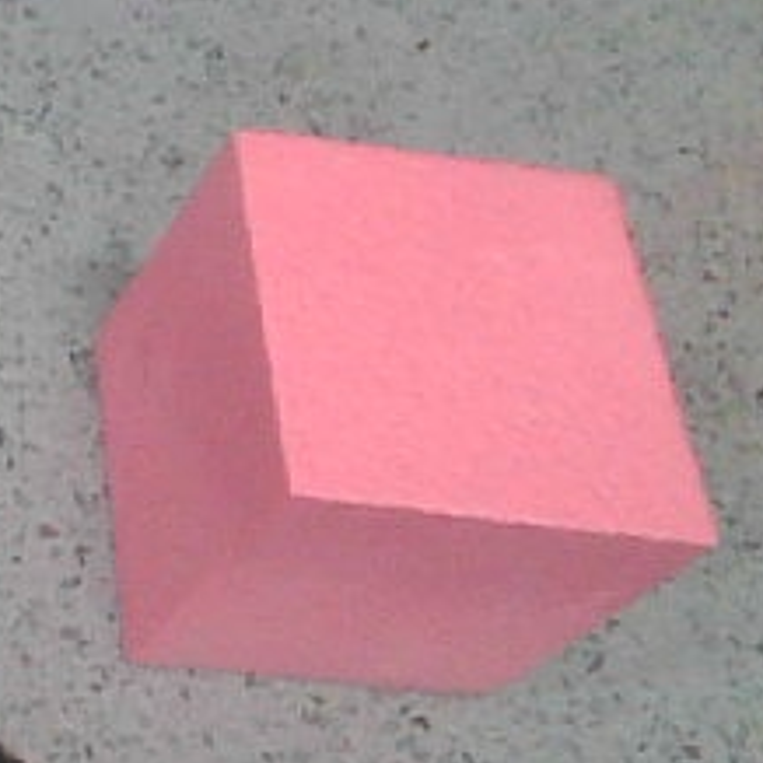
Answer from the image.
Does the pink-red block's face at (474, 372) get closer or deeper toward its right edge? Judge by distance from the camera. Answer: deeper
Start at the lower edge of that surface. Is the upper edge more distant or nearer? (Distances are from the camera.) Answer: more distant
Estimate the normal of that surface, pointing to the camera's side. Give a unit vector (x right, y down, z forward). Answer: [0.44, -0.49, -0.75]
